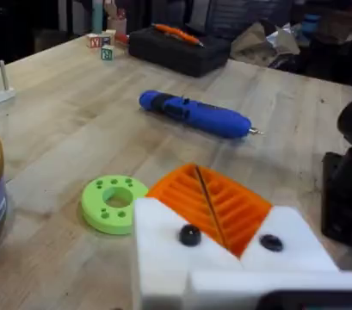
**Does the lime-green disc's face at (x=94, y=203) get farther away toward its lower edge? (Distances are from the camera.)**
No

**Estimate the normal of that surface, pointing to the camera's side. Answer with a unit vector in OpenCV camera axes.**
x=0.17, y=-0.80, z=-0.57

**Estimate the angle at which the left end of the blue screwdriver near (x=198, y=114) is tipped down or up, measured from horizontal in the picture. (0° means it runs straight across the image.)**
Up by 18°

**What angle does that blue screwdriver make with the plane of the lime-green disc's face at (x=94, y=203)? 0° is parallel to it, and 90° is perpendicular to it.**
1°

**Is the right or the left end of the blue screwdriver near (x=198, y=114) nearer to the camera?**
Right

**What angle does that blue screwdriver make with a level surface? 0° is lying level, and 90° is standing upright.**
0°

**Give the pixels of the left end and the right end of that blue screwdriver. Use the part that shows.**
(x=140, y=96) and (x=261, y=135)

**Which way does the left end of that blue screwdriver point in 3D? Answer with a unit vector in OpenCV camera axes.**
x=-0.90, y=-0.36, z=0.25

